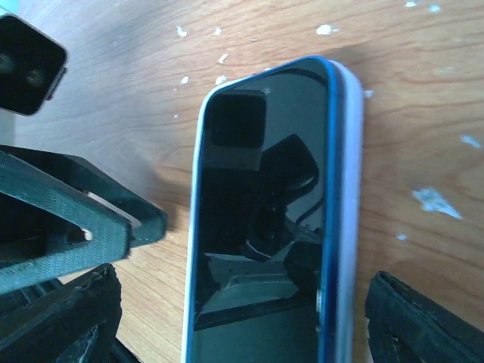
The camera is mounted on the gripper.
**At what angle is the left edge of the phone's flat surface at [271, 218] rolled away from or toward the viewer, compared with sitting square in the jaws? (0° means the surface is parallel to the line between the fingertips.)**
44° away.

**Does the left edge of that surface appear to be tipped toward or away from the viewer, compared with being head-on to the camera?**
Away.

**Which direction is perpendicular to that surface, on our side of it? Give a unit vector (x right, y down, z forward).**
x=-0.70, y=-0.04, z=-0.71

